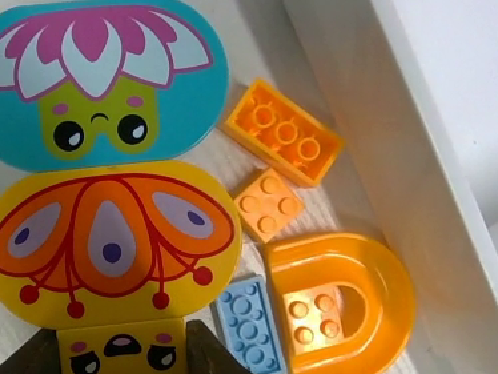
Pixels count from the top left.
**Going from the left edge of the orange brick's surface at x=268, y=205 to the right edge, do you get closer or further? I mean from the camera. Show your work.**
Normal (right, down, forward): (0.26, -0.06, -0.96)
Result: Further.

